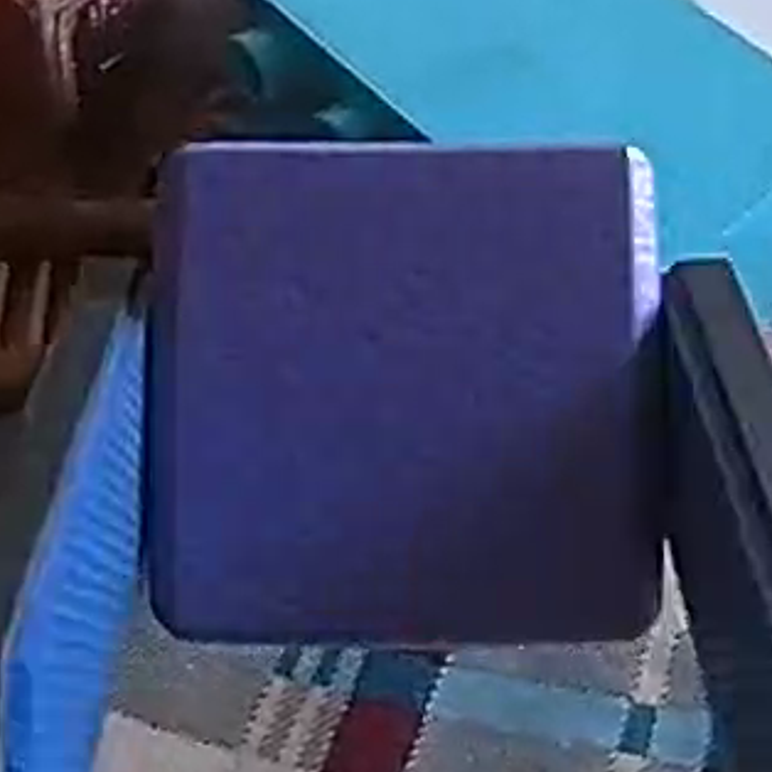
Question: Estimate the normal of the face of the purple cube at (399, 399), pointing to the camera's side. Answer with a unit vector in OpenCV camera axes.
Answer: (0.00, -0.08, -1.00)

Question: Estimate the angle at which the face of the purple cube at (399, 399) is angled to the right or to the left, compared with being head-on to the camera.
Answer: 0 deg.

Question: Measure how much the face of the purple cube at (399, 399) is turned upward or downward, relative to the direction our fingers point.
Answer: 37 deg up.

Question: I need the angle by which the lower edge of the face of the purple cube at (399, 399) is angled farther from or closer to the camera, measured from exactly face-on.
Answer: 4 deg closer.

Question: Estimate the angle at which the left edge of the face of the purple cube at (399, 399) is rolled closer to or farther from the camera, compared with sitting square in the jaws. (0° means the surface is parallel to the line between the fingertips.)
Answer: 0 deg.

